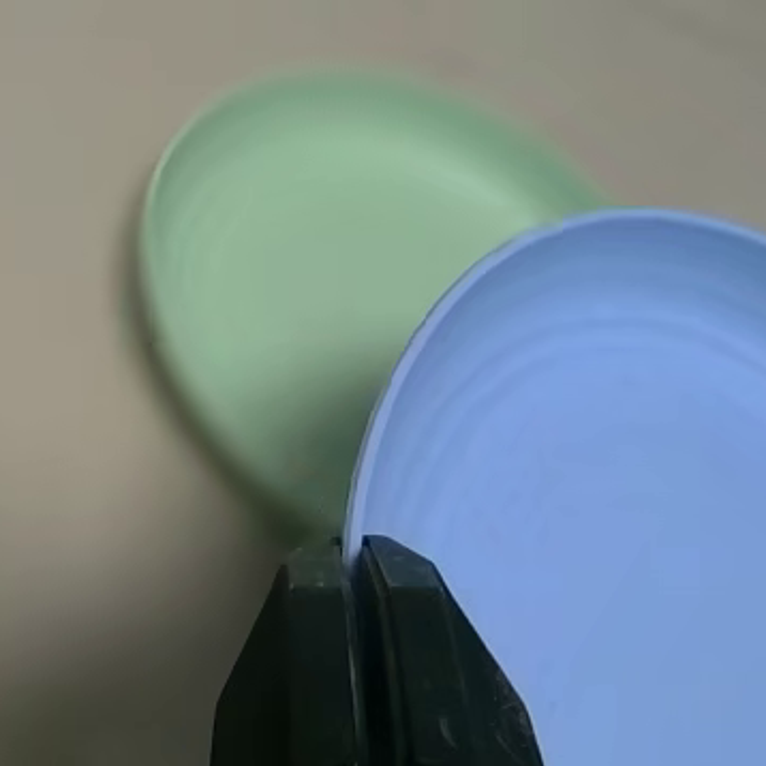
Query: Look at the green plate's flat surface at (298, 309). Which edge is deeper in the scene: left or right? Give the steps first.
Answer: Normal (right, down, forward): x=0.42, y=-0.54, z=-0.73
Result: the right edge
